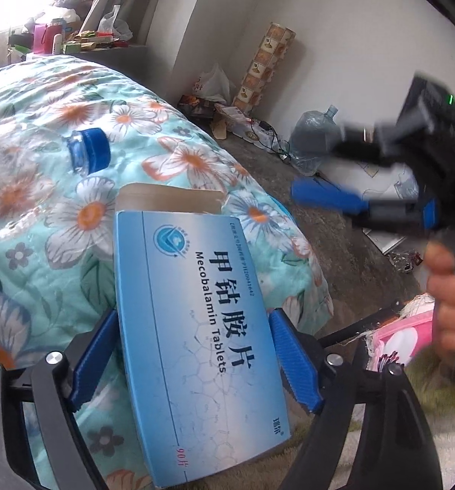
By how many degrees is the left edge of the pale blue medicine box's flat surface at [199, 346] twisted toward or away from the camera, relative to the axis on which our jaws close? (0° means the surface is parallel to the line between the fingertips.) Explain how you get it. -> Normal (right, down, forward): (0.40, -0.52, -0.76)
Line between the fingertips: (0.99, 0.01, 0.17)
Result: 15° toward the camera
